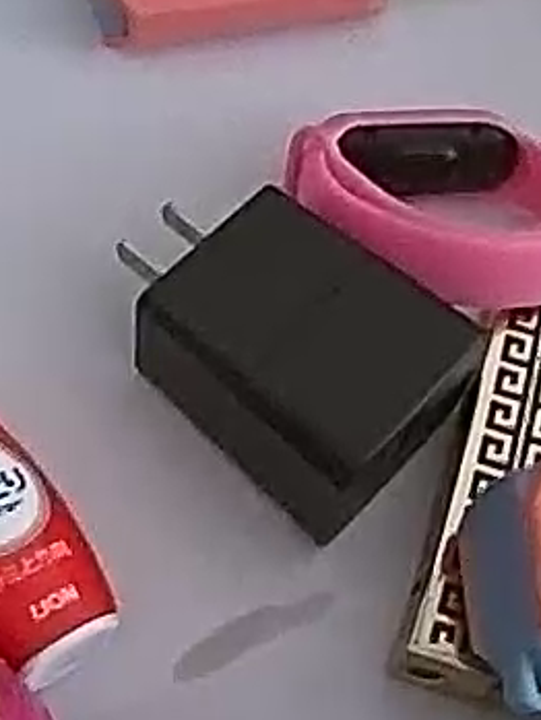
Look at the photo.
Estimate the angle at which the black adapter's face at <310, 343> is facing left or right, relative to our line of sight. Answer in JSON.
{"direction": "right", "degrees": 6}
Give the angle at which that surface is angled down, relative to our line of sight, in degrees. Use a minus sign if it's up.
-33
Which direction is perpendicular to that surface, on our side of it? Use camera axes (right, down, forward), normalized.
(0.07, -0.54, -0.84)
